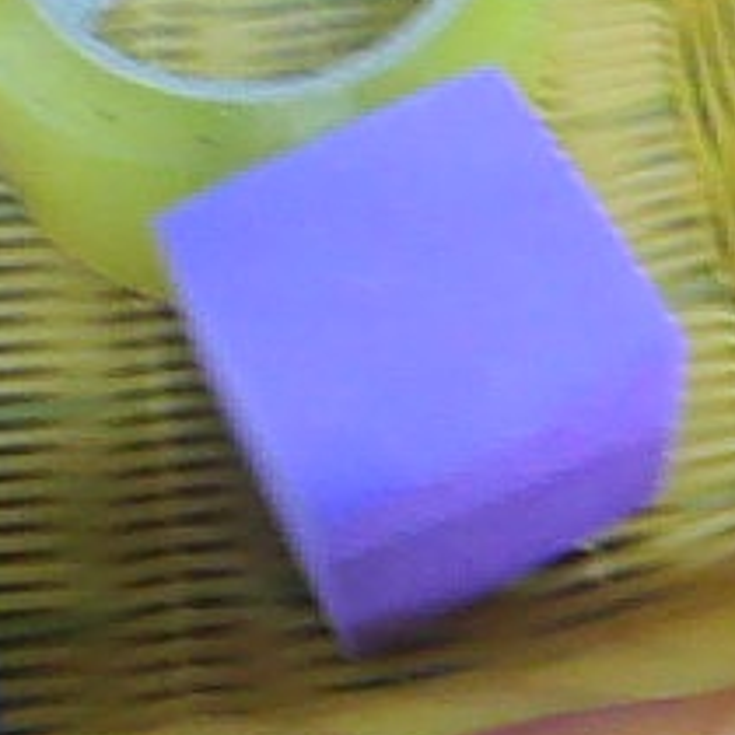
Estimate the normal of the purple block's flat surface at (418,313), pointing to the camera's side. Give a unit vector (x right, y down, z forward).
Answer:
(-0.09, -0.47, -0.88)
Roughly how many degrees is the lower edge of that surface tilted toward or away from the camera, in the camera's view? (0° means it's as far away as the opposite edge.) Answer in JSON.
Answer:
{"direction": "toward", "degrees": 30}
